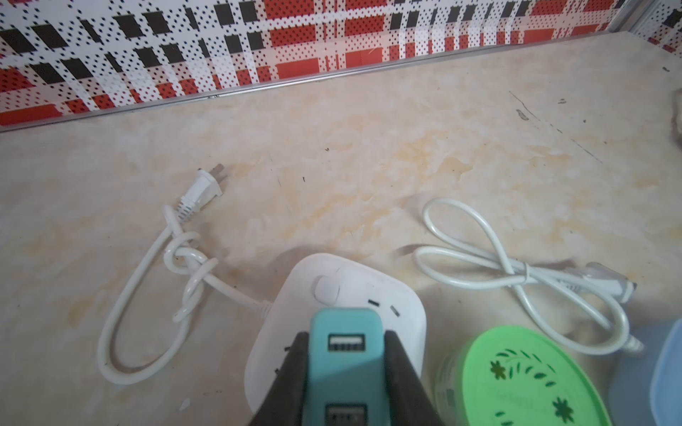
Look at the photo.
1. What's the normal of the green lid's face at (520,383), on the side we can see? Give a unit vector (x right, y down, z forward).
x=0.02, y=-0.53, z=-0.85
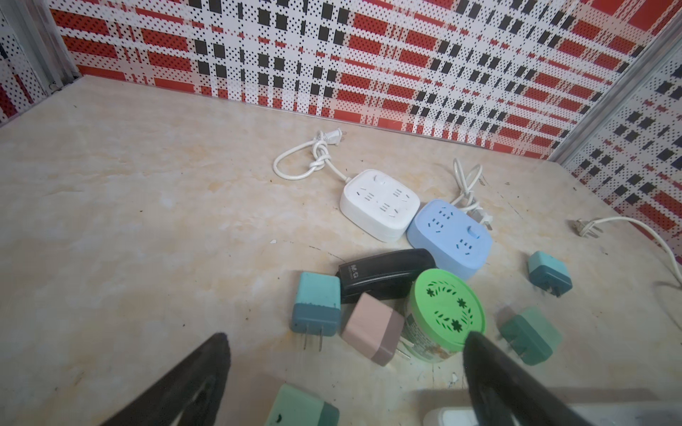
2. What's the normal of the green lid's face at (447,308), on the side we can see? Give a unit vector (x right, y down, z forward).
x=0.24, y=-0.69, z=-0.68
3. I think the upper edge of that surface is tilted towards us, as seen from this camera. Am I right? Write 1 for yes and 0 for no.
0
